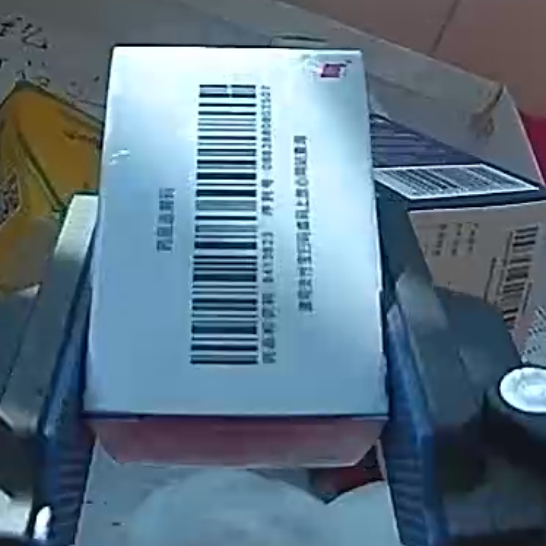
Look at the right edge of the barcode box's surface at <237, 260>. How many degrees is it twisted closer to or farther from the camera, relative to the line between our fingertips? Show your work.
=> Normal (right, down, forward): [0.09, -0.35, -0.93]
Line between the fingertips: [1.00, 0.00, 0.06]
Result: 2° farther.
